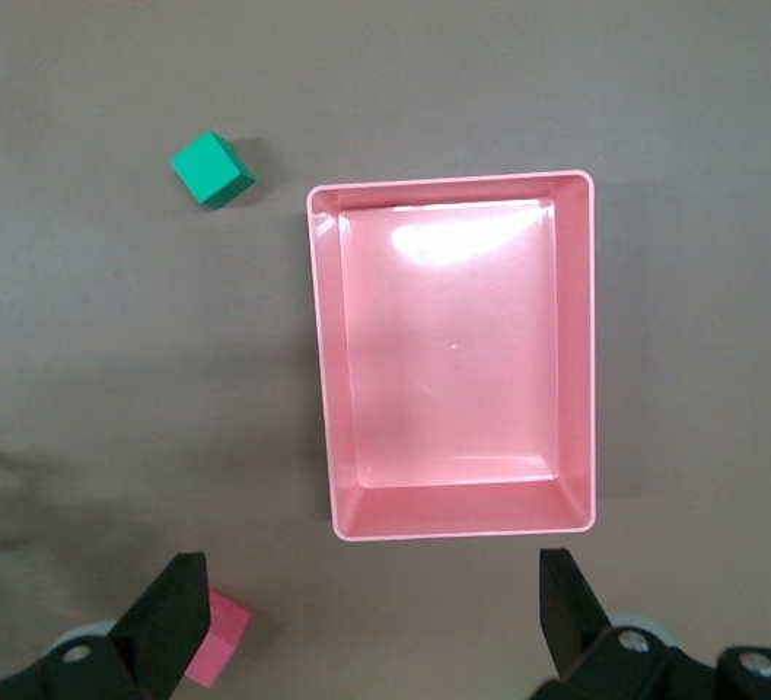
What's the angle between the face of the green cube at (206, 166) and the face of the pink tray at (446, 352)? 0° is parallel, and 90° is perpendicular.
1°
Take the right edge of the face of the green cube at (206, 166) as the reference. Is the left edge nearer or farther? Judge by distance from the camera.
Farther
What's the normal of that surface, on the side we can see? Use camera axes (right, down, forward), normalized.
[-0.09, 0.18, -0.98]
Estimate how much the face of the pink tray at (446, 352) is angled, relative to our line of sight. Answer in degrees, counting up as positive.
-10
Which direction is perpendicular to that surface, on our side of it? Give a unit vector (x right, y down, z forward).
[-0.09, 0.16, -0.98]
